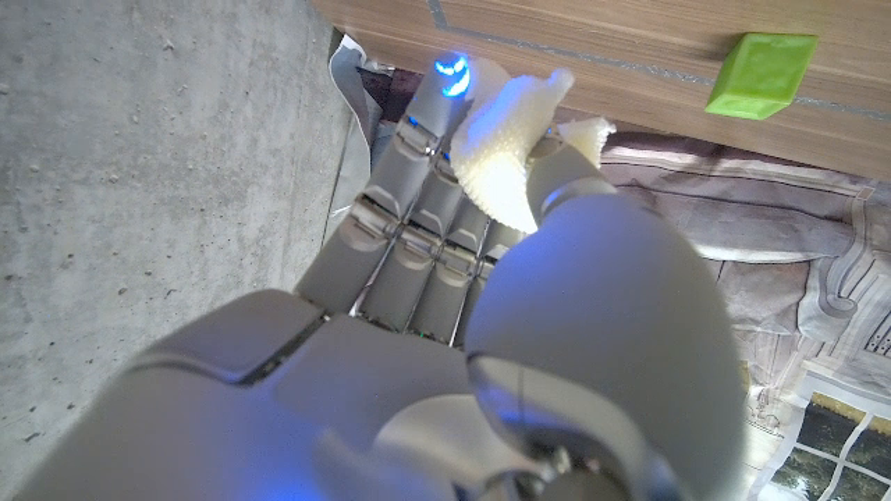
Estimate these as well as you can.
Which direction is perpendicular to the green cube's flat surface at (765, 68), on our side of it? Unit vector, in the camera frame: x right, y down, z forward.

[-0.47, 0.11, -0.87]

